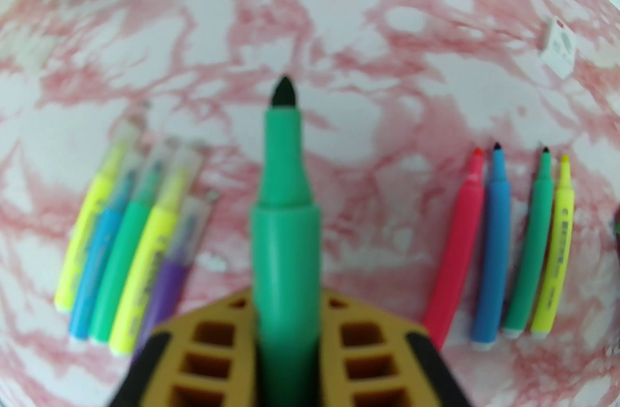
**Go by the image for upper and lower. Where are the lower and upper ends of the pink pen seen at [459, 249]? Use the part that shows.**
[426, 346] and [478, 147]

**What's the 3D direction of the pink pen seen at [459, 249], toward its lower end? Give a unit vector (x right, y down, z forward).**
x=-0.32, y=0.94, z=-0.15

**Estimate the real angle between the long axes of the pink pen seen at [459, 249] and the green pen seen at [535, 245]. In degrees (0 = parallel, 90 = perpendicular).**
1 deg.

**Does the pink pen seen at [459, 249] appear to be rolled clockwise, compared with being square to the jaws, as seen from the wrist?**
Yes.

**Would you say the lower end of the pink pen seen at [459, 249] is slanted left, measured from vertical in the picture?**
Yes.

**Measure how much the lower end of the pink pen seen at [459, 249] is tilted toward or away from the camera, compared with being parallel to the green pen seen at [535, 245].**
0 deg.

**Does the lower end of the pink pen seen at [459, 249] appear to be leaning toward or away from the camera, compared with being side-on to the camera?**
Toward the camera.

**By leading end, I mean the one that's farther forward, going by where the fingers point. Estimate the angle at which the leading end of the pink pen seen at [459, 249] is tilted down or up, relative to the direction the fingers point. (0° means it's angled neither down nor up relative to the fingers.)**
44 deg up.

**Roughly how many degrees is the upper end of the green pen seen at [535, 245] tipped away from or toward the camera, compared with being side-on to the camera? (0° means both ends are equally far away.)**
11 deg away from the camera.

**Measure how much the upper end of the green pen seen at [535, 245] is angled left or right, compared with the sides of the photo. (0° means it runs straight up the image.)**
10 deg right.

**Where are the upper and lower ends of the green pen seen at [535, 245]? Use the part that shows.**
[544, 147] and [510, 338]

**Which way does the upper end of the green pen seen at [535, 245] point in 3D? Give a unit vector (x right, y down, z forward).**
x=0.31, y=-0.94, z=0.16

